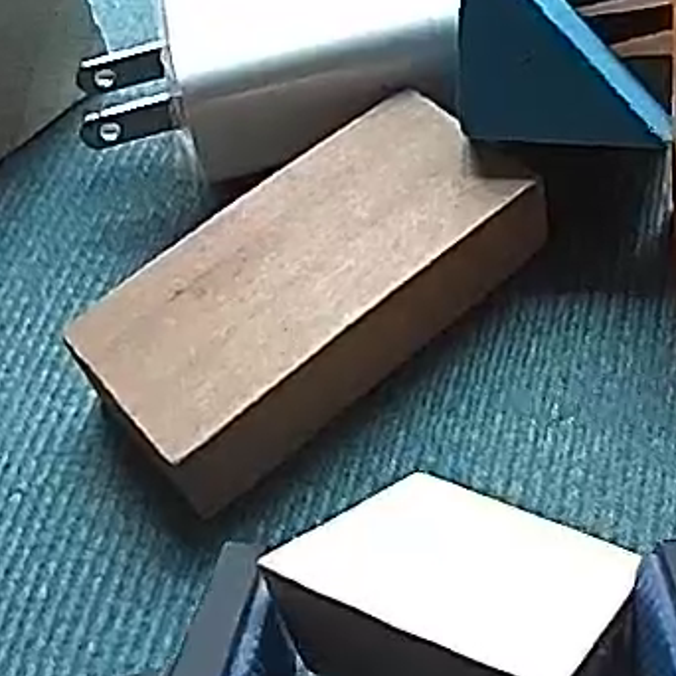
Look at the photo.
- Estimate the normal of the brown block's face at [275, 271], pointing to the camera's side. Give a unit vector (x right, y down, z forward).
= [-0.19, -0.59, -0.79]
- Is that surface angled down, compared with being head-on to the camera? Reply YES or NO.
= NO
